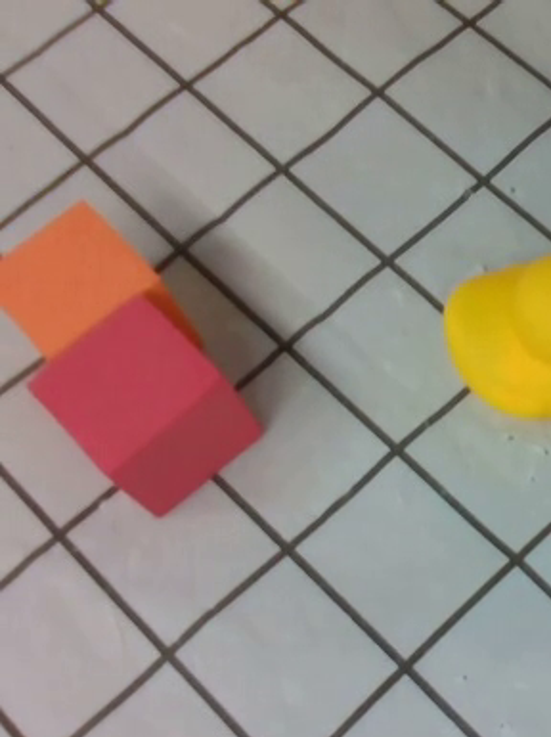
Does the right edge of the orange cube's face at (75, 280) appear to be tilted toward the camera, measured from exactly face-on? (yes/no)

yes

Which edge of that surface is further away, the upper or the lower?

the upper edge

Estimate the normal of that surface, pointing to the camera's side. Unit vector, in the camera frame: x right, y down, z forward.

(-0.31, -0.45, -0.84)

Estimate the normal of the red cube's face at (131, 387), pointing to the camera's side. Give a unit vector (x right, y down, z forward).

(-0.29, -0.38, -0.88)

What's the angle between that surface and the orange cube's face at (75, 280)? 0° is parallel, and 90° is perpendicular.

4°

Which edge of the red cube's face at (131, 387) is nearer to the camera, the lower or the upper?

the lower edge

